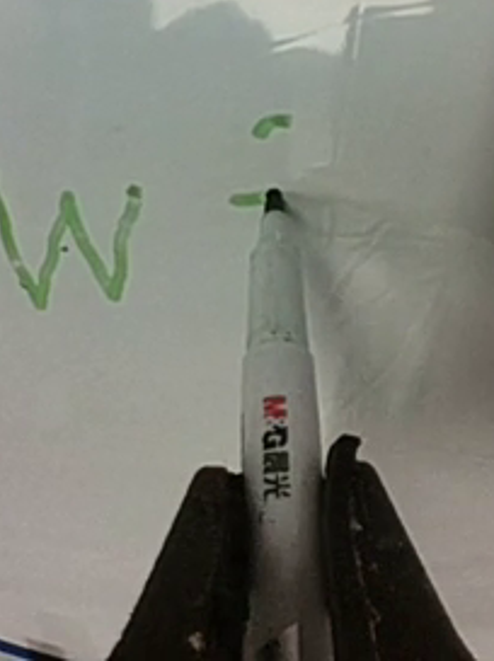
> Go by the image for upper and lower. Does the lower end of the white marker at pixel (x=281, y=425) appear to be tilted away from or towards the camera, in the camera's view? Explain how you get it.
Ends: lower (x=290, y=660); upper (x=272, y=190)
Axis, upper to lower (right, down, forward): x=-0.01, y=0.64, z=-0.77
Result: towards the camera
